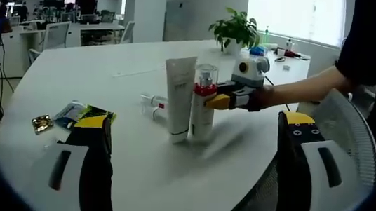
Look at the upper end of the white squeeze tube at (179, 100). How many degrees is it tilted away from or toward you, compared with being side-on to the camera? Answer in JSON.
{"direction": "toward", "degrees": 34}
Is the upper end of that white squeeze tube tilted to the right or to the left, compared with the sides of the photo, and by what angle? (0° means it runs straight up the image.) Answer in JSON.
{"direction": "right", "degrees": 3}
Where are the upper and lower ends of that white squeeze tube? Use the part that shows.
(182, 56) and (177, 143)
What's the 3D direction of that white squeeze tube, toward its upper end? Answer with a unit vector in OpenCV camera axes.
[0.07, -0.84, -0.54]
